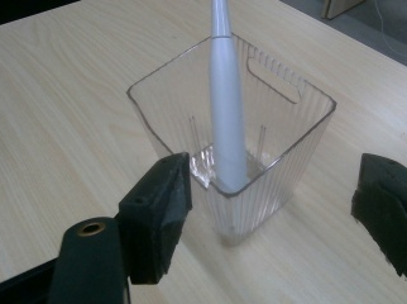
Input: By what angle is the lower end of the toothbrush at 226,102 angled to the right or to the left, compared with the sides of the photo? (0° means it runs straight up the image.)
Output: 5 degrees right.
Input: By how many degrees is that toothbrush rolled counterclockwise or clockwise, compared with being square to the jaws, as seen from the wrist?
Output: 5 degrees CCW.
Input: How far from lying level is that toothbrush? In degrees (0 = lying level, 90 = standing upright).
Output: 41 degrees.
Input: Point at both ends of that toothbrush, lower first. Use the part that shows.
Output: 234,193 and 218,0
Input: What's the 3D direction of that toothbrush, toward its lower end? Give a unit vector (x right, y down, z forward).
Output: [0.09, 0.99, 0.09]
